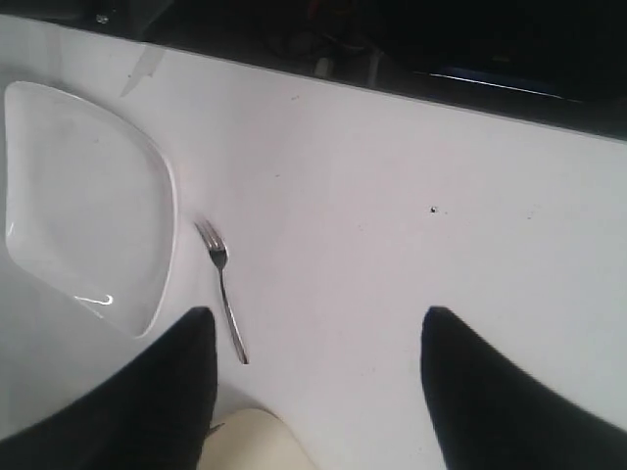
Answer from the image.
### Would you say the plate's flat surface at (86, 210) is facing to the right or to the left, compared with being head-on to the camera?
to the left

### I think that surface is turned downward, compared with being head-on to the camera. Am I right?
yes

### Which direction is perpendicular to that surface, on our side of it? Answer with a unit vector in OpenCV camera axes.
x=-0.49, y=0.30, z=-0.82

